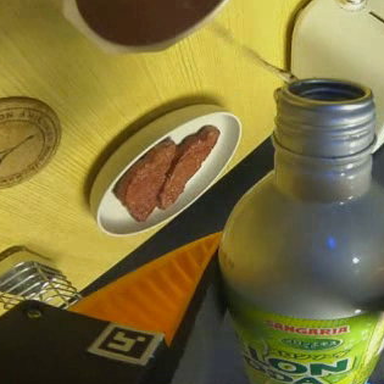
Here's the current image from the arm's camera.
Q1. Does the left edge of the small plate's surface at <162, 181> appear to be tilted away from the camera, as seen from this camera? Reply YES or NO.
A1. NO

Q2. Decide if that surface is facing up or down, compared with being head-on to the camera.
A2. Down

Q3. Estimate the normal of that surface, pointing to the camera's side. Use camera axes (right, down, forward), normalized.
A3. x=0.70, y=0.62, z=-0.34

